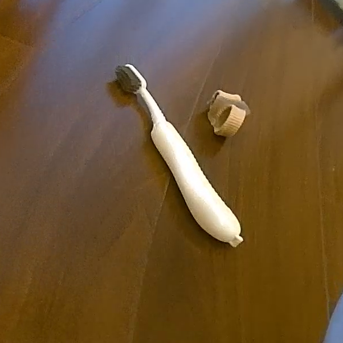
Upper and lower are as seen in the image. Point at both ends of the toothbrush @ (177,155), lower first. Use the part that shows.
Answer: (232,248) and (125,61)
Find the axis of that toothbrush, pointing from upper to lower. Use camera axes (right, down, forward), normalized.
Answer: (0.44, 0.75, -0.49)
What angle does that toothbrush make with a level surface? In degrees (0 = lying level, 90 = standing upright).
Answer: 2 degrees
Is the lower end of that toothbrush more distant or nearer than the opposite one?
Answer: nearer
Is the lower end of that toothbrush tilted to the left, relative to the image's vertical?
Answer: no
